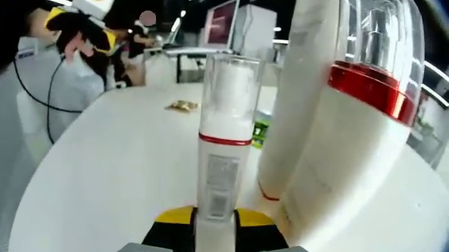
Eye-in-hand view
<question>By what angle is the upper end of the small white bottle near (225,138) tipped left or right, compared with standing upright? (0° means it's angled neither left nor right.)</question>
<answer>right by 1 degree</answer>
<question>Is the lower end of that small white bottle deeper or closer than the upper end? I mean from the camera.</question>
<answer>deeper</answer>
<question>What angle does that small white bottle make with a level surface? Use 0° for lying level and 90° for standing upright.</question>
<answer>82 degrees</answer>
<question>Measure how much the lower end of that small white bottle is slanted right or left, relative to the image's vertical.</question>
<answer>left by 8 degrees</answer>
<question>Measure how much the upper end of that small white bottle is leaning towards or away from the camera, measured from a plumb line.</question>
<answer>away from the camera by 8 degrees</answer>
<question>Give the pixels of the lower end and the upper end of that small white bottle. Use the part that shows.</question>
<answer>(212,220) and (236,56)</answer>
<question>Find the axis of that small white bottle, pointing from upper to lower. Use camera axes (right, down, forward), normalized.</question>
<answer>x=-0.13, y=0.94, z=0.31</answer>
